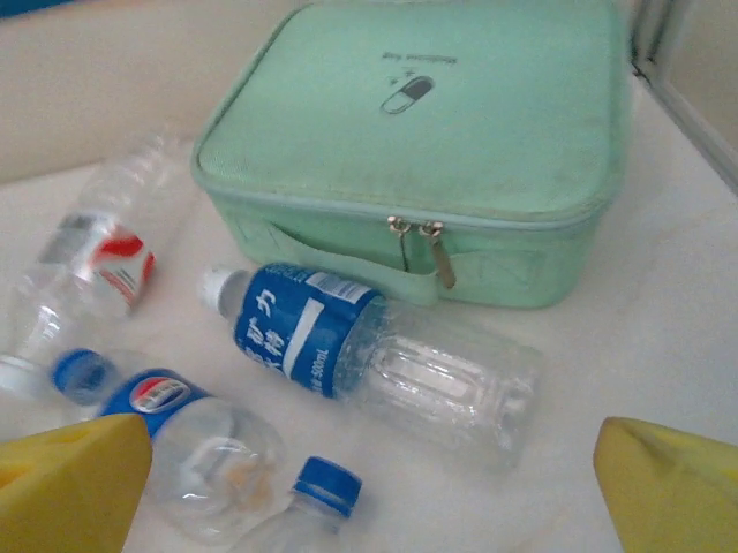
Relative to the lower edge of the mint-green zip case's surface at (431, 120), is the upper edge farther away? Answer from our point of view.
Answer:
yep
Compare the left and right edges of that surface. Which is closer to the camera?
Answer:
right
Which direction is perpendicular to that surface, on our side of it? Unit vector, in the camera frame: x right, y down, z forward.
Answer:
[-0.19, -0.54, -0.82]
